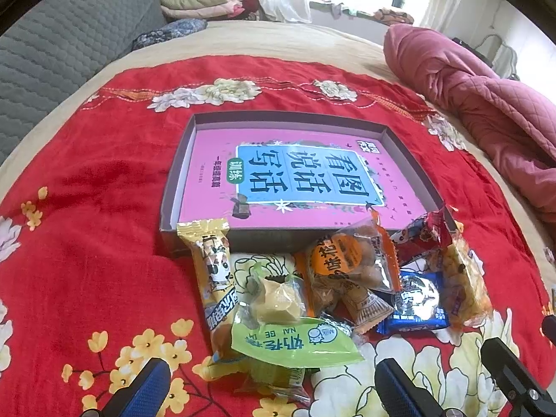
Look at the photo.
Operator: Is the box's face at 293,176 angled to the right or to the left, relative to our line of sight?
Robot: Right.
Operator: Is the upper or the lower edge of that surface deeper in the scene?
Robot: Upper.
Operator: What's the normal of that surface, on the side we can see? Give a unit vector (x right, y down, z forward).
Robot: (0.10, -0.69, -0.71)
